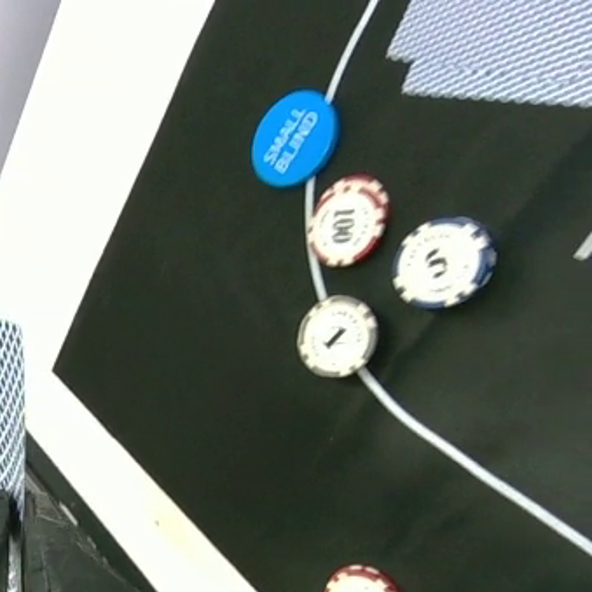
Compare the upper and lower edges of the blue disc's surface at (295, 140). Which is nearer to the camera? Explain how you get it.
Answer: Normal (right, down, forward): x=-0.52, y=-0.12, z=-0.85
Result: the lower edge
